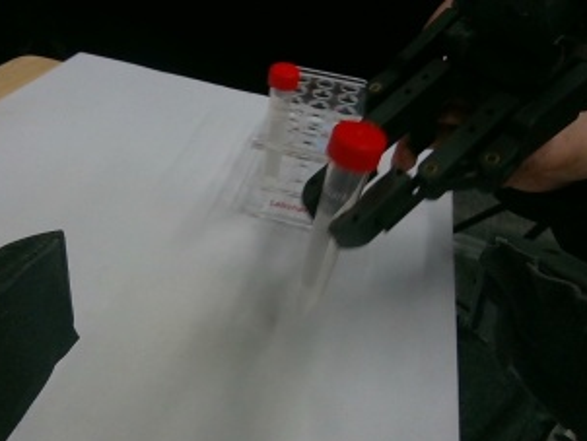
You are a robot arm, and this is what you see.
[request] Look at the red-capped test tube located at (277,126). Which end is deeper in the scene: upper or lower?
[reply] Lower
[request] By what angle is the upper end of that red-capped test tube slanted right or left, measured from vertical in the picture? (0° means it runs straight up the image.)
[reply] 7 deg right
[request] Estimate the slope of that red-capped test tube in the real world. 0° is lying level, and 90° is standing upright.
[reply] 87 deg
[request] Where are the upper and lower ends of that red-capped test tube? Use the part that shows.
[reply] (285,62) and (270,186)
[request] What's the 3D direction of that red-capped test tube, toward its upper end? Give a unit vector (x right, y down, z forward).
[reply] x=0.14, y=-0.76, z=-0.64
